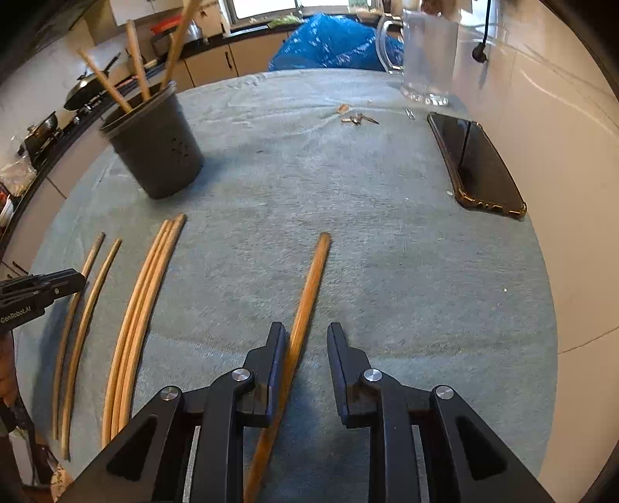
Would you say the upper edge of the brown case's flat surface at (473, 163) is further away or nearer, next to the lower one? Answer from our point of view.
Further away
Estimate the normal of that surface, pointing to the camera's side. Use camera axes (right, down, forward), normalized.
[-0.15, -0.51, -0.85]
